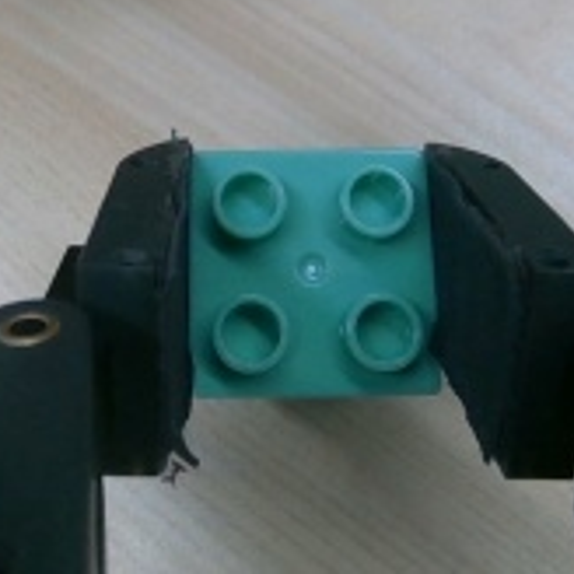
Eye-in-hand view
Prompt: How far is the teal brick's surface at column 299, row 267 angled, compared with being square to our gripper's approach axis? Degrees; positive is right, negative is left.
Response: -1

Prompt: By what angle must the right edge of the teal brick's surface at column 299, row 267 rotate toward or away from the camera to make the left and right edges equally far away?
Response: turn it 4° toward the camera

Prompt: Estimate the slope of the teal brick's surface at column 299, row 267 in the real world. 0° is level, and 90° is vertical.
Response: 5°

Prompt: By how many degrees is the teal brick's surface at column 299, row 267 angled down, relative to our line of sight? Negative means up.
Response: -10

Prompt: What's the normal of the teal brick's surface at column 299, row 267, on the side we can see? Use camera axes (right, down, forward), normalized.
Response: [0.06, -0.16, -0.99]

